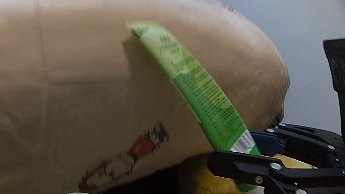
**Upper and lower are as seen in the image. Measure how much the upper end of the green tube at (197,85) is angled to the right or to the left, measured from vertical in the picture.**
38 degrees to the left

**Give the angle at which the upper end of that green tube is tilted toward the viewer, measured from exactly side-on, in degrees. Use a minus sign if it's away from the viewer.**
-4

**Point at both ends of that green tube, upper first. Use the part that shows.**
(133,17) and (246,164)

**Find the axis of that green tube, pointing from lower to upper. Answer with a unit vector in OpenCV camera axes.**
x=-0.61, y=-0.78, z=0.09

